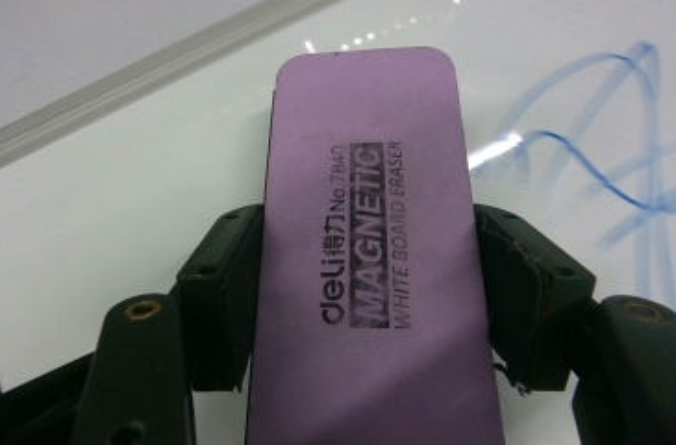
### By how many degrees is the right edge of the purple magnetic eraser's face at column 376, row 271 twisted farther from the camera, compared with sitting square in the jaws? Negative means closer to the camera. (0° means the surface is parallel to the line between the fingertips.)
-3

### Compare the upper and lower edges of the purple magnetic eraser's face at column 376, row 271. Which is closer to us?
the lower edge

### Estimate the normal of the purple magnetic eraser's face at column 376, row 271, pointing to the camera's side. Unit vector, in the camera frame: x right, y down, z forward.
x=-0.03, y=-0.36, z=-0.93

